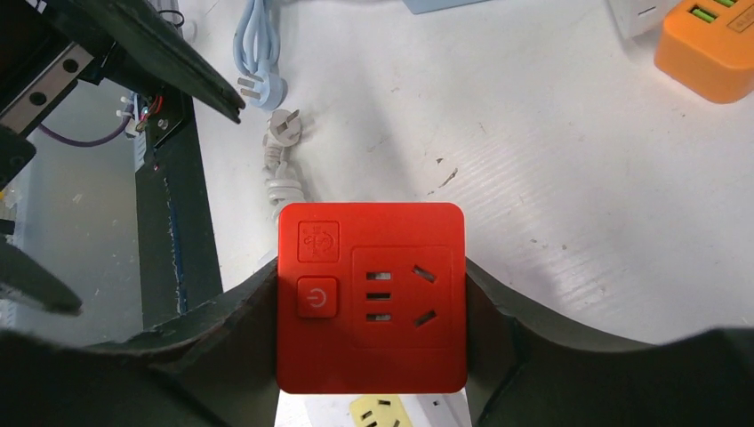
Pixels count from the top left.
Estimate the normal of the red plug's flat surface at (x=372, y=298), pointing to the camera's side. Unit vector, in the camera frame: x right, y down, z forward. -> (-0.01, -0.07, -1.00)
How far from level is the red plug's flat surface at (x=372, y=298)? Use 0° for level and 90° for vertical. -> 32 degrees
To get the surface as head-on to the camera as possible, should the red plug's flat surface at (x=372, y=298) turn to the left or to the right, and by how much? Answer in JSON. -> {"turn": "right", "degrees": 1}
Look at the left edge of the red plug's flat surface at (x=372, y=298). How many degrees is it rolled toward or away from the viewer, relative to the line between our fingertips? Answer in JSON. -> {"direction": "none", "degrees": 0}
